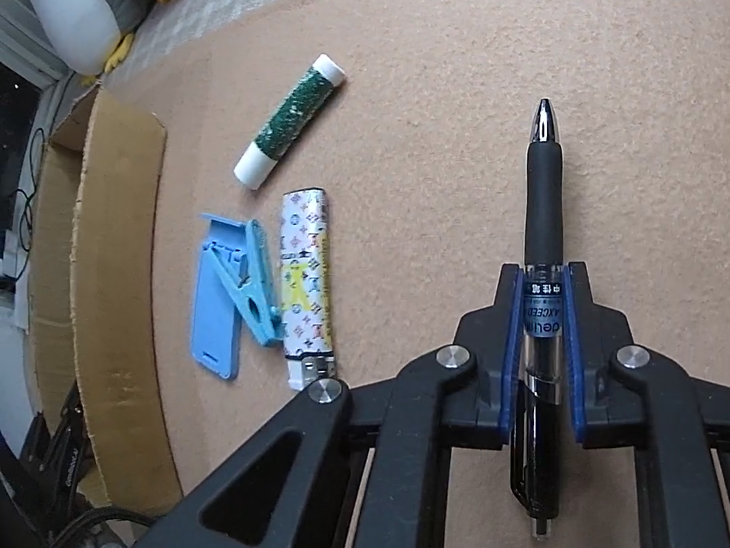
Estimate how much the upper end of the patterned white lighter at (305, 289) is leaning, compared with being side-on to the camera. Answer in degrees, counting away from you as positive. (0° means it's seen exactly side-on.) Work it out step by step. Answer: Ends: upper (309, 187); lower (311, 390)
Axis, lower to upper (right, down, forward): x=0.00, y=-1.00, z=0.08
Result: 2
